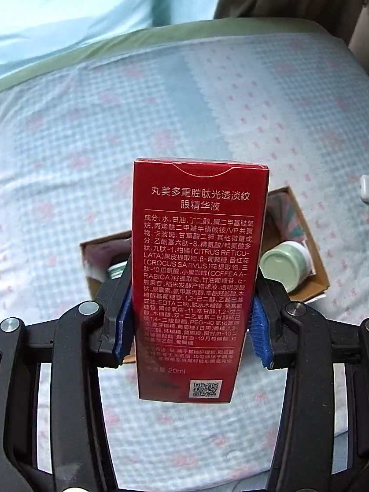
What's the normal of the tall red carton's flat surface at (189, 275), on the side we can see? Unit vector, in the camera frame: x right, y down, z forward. [-0.02, 0.33, -0.95]
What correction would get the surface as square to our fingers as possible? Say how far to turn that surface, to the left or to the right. 0 degrees.
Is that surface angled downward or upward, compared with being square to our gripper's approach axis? Up.
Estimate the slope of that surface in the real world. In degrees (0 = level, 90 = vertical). 27 degrees.
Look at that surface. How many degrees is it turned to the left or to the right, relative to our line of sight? 0 degrees.
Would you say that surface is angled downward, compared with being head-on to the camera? Yes.
